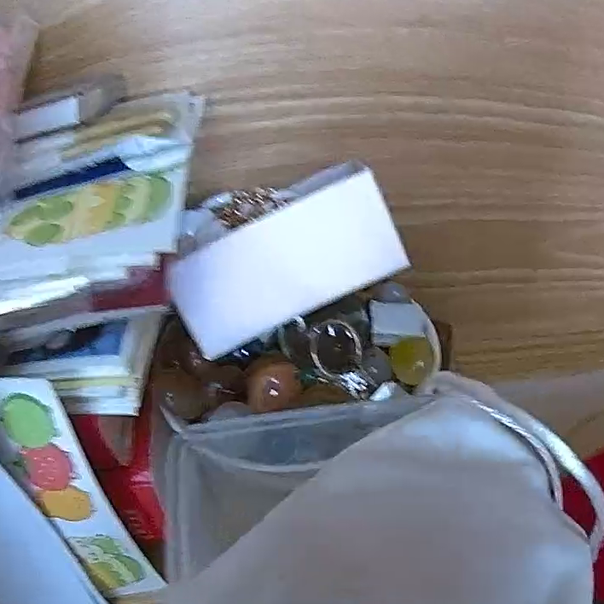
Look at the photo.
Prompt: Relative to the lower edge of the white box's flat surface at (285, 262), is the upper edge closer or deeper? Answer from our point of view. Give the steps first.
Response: Normal (right, down, forward): x=0.02, y=0.37, z=-0.93
Result: Closer

